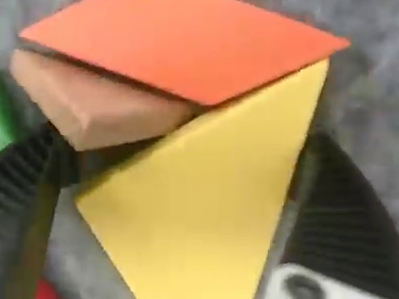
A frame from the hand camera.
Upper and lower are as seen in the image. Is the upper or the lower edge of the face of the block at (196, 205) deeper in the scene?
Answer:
Lower
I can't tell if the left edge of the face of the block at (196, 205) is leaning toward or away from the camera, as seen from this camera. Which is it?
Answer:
Toward
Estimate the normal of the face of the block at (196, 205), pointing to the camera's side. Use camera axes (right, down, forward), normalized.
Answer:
x=0.15, y=0.41, z=-0.90
